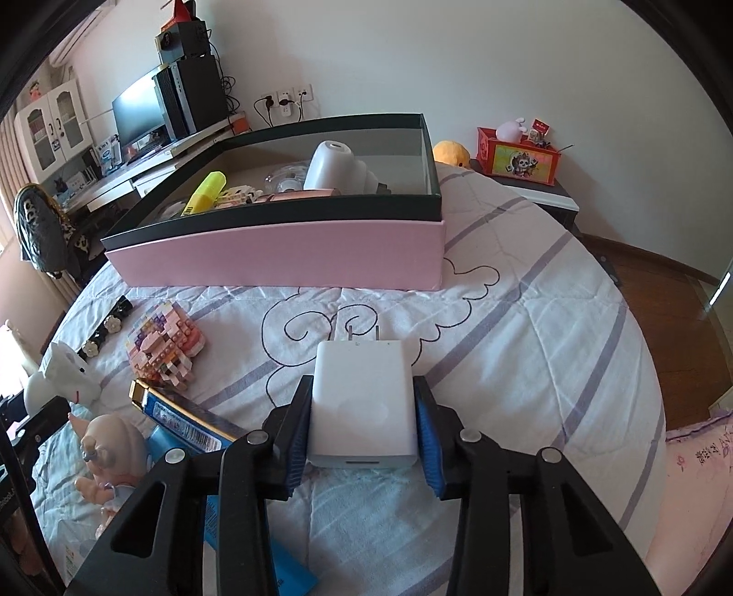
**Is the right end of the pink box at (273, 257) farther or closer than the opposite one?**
closer

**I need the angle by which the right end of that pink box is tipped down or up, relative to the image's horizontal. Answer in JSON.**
{"direction": "up", "degrees": 2}

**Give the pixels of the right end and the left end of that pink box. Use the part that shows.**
(444, 258) and (106, 271)

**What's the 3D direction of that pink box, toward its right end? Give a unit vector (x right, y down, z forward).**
[0.99, 0.04, -0.16]

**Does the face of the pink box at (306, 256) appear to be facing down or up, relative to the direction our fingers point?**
down

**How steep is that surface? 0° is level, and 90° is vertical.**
89°

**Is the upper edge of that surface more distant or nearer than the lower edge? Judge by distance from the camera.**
nearer

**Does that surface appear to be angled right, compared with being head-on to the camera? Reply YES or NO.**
NO

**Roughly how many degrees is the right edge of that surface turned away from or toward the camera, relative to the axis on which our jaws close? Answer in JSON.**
{"direction": "toward", "degrees": 9}

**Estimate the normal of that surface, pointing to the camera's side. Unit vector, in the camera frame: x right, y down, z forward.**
[-0.14, 0.72, -0.68]

